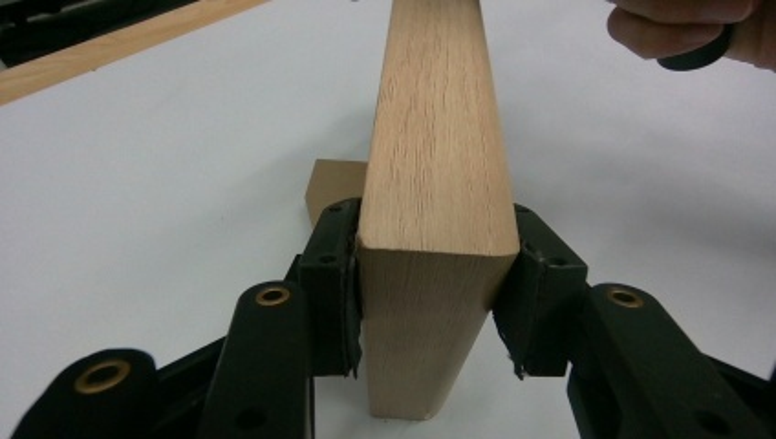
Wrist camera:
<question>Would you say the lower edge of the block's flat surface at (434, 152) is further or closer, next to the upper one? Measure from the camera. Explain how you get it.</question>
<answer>Normal (right, down, forward): [0.05, -0.57, -0.82]
Result: Closer</answer>
